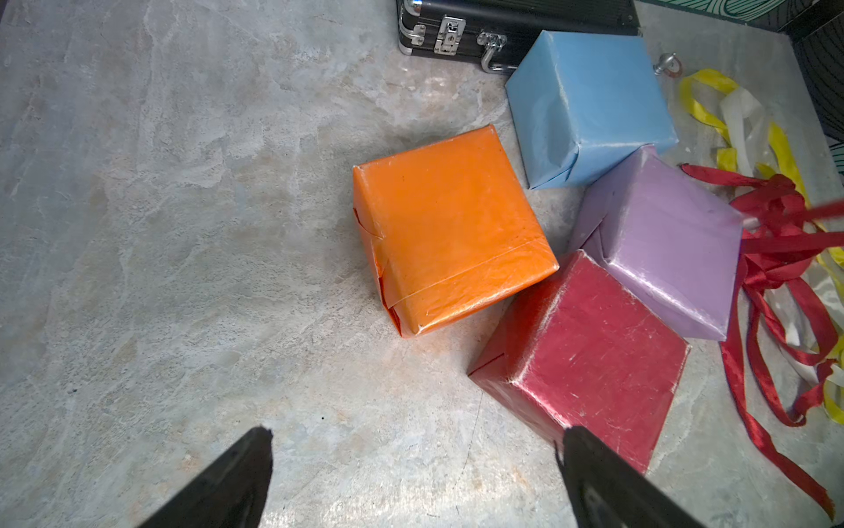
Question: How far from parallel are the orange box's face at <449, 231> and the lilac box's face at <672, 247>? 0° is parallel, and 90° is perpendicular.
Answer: 1 deg.

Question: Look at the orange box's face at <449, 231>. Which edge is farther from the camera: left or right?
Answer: Right.

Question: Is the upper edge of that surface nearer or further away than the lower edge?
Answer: Further away.

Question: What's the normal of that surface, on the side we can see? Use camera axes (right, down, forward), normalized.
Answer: [0.21, -0.24, -0.95]

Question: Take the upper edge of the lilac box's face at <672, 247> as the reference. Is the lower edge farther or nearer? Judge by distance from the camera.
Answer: Nearer.

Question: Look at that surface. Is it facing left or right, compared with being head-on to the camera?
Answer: Right.

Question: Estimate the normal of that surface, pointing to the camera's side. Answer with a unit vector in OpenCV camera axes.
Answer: [0.19, -0.24, -0.95]

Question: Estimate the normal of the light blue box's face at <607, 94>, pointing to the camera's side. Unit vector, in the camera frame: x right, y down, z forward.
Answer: [0.20, -0.22, -0.95]

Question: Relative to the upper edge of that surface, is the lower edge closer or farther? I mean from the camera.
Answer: Closer.

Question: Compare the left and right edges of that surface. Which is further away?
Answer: Right.

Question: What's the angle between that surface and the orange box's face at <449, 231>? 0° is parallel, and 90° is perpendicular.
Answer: 1 deg.

